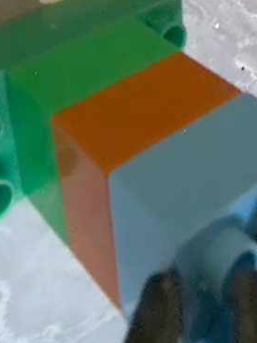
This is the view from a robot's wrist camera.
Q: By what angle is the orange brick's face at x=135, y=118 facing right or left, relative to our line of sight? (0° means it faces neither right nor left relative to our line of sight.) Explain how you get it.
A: Normal (right, down, forward): x=-0.04, y=-0.71, z=-0.70
Result: 3 degrees left
